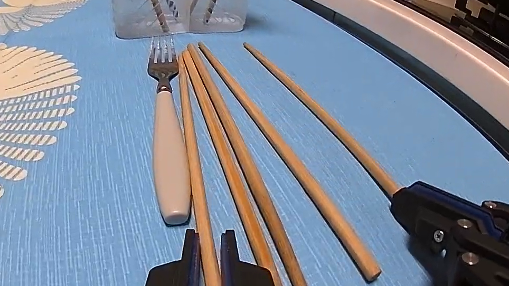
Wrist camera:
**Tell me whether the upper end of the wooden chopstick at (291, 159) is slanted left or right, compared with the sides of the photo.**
Left.

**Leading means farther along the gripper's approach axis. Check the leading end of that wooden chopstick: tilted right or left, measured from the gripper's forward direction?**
Left.

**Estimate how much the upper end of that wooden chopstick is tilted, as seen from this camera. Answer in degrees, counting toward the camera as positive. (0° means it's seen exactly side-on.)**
-47

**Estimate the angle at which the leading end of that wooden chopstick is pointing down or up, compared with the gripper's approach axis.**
Up by 26 degrees.

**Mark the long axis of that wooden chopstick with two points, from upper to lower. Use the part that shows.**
(199, 45) and (375, 278)

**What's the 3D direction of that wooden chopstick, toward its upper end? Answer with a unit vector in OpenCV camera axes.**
(-0.41, -0.60, 0.69)

